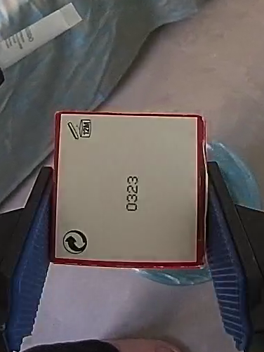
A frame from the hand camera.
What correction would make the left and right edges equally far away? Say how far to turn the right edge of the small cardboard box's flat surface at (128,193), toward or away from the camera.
0°
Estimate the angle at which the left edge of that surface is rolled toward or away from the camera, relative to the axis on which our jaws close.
away by 1°
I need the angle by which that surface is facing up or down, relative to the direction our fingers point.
up by 27°
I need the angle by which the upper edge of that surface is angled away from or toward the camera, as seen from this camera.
toward by 3°
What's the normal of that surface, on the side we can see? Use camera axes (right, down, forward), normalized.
[0.00, 0.02, -1.00]
